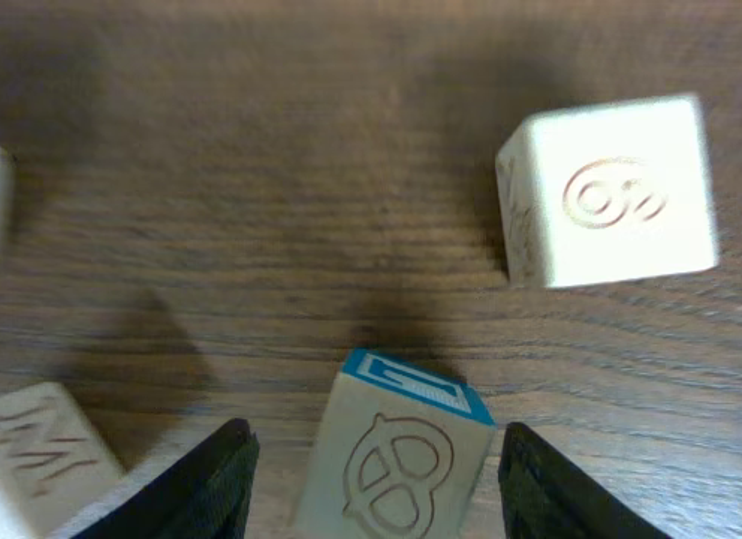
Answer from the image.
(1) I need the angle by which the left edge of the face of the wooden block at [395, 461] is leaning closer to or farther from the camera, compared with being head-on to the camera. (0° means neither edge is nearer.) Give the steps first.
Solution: Normal (right, down, forward): [-0.07, -0.09, -0.99]
Result: 1° farther.
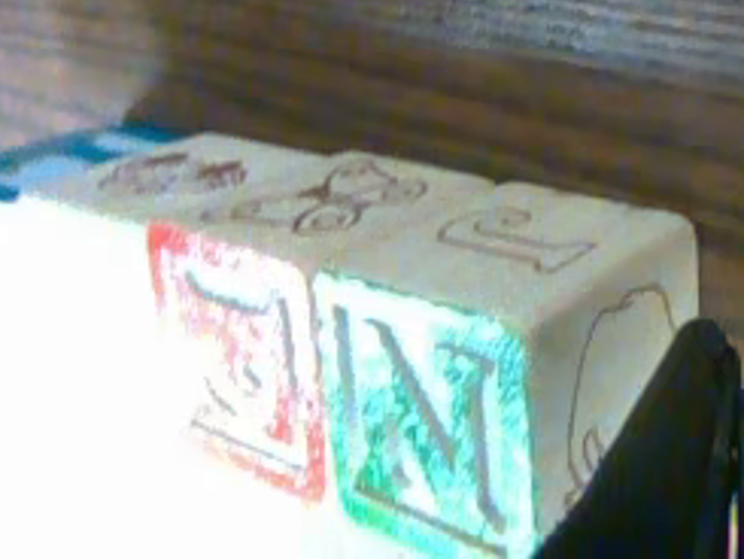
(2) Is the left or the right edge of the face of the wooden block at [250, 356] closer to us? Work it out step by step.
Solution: Normal (right, down, forward): [-0.73, 0.34, -0.59]
Result: Right.
